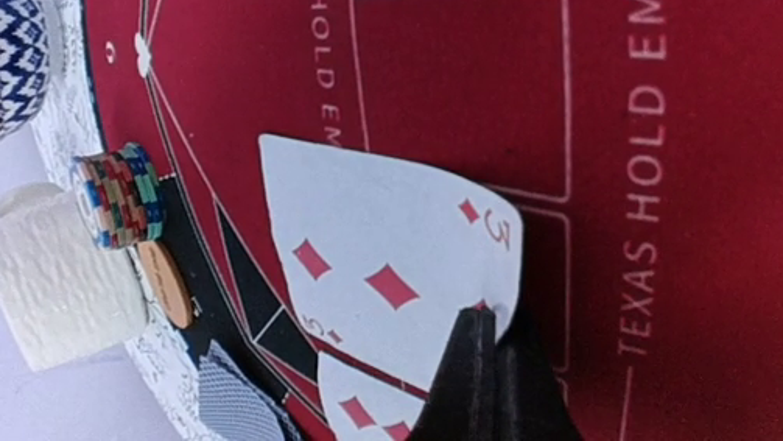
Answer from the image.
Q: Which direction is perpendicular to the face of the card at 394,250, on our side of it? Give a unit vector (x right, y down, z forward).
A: [-0.69, 0.36, -0.63]
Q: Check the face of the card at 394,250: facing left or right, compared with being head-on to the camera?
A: Left.
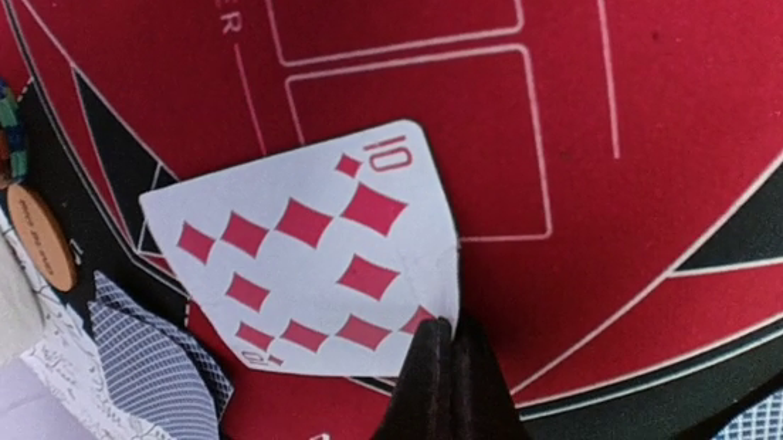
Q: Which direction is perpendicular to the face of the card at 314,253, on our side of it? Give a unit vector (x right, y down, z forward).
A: [-0.36, 0.49, -0.79]
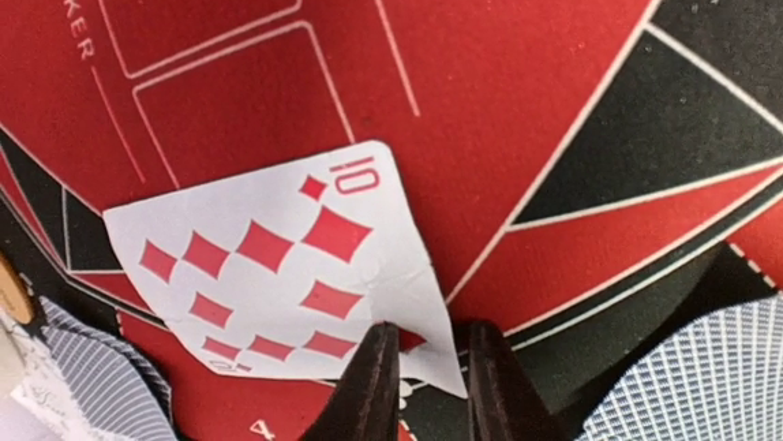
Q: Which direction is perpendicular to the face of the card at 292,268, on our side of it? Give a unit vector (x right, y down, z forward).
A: [-0.21, 0.53, -0.82]
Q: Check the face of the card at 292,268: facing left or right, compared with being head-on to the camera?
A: Left.
